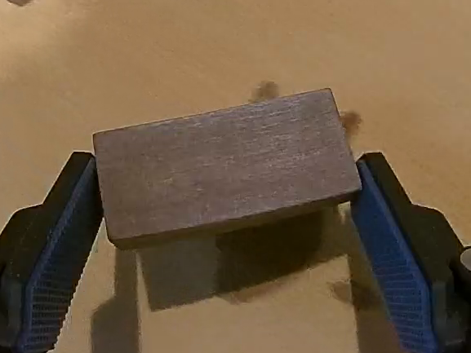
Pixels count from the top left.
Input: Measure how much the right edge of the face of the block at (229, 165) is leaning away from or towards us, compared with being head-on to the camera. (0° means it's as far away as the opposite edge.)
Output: 5° towards us
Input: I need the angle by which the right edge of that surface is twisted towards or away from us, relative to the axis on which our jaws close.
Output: 4° towards us
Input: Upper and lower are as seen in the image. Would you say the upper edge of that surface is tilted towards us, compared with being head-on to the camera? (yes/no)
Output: No
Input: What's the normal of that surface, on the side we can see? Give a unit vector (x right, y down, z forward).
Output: (-0.07, -0.31, -0.95)
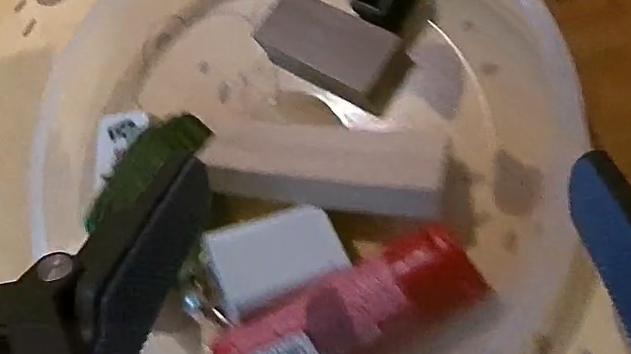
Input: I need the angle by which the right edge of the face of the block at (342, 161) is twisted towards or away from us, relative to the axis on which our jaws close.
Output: 7° towards us
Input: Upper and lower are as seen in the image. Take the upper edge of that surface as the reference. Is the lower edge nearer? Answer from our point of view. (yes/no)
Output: Yes
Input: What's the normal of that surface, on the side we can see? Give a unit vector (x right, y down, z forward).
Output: (-0.22, -0.59, -0.77)
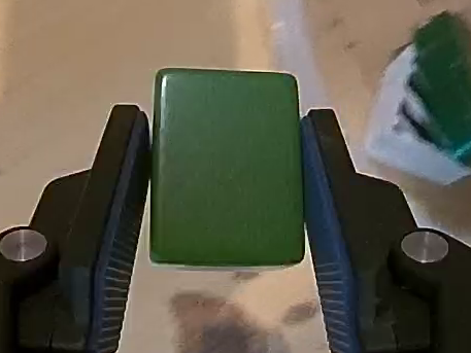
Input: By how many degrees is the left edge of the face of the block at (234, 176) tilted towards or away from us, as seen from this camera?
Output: 2° towards us
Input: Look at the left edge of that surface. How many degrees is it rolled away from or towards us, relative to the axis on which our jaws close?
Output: 0°
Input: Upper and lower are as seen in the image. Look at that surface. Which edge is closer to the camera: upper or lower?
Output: The lower edge
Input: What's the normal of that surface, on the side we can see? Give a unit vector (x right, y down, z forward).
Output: (0.04, -0.17, -0.98)
